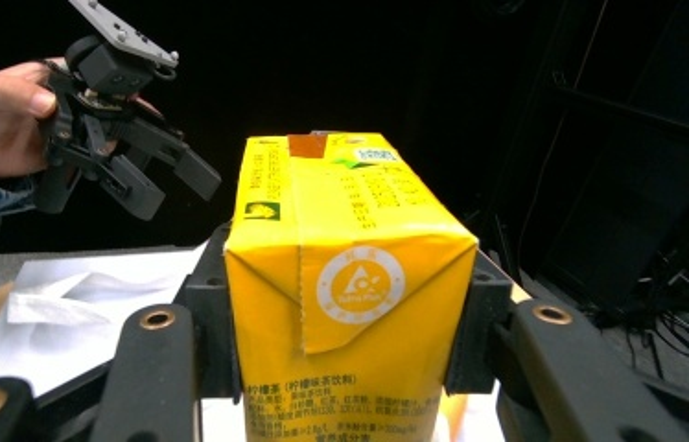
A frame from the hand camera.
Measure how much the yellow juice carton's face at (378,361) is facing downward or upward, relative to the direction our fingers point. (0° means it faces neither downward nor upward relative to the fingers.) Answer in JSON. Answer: {"direction": "down", "degrees": 6}
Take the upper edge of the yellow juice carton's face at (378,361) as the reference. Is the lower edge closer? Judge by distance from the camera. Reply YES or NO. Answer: NO
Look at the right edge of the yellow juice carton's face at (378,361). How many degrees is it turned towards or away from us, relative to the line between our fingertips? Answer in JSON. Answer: {"direction": "away", "degrees": 5}
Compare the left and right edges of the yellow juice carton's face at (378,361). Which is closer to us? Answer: Left
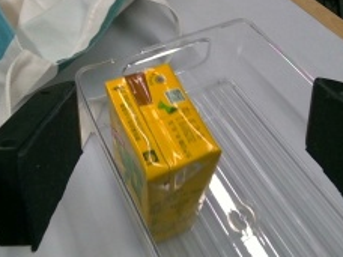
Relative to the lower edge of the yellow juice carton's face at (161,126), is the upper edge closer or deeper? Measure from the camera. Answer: Deeper
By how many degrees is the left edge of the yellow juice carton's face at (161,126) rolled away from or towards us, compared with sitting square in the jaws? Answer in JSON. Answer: {"direction": "towards", "degrees": 1}
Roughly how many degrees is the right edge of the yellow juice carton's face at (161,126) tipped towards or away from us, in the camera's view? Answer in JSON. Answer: {"direction": "away", "degrees": 1}
